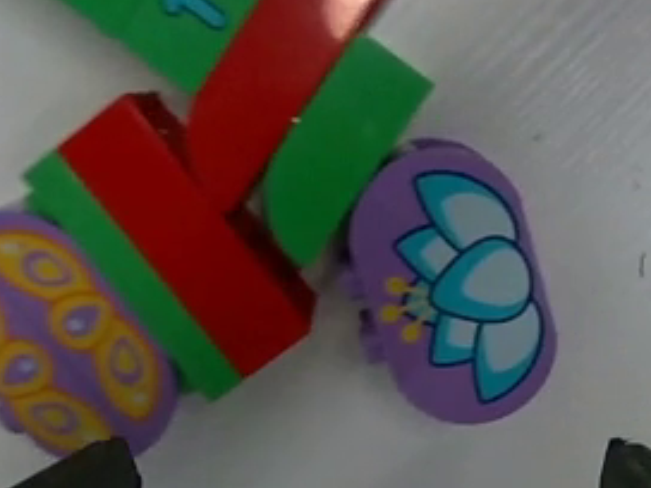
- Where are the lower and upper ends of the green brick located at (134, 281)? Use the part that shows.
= (227, 392) and (35, 163)
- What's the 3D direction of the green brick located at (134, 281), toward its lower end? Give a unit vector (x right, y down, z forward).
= x=0.60, y=0.79, z=0.12
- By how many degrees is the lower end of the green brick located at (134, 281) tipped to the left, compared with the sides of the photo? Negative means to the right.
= -40
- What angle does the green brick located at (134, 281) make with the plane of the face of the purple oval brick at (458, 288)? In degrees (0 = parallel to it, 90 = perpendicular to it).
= 0°
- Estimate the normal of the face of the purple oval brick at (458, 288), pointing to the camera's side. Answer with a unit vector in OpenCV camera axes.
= x=-0.03, y=0.18, z=-0.98
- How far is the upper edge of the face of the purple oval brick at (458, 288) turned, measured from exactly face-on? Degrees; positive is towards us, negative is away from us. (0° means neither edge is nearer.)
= 13
